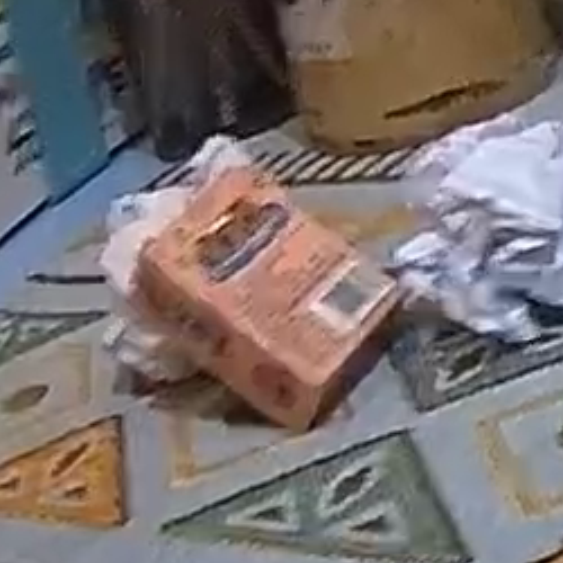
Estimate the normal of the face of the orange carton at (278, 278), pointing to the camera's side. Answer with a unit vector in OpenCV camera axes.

x=0.22, y=-0.62, z=-0.75

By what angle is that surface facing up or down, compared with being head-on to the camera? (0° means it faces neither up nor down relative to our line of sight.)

40 degrees up

